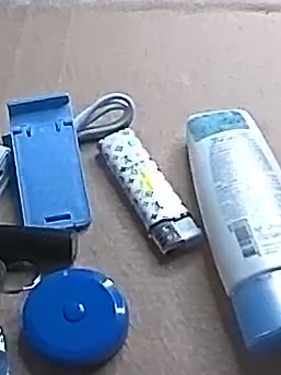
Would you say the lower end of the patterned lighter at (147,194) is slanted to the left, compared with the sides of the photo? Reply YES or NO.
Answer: NO
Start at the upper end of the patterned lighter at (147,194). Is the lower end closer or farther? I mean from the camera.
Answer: Closer.
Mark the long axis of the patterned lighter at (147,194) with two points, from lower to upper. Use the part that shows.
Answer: (186,254) and (109,133)
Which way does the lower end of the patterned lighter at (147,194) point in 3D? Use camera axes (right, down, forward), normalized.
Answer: [0.45, 0.71, -0.54]
